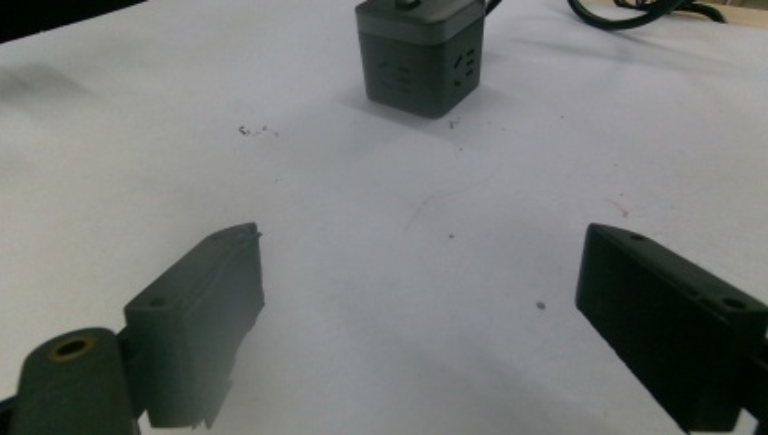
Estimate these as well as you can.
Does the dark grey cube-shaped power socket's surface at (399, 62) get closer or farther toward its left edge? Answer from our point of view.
Farther.
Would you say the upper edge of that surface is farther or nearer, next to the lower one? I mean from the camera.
Nearer.
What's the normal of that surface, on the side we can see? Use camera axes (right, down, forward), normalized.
(-0.60, 0.61, -0.52)
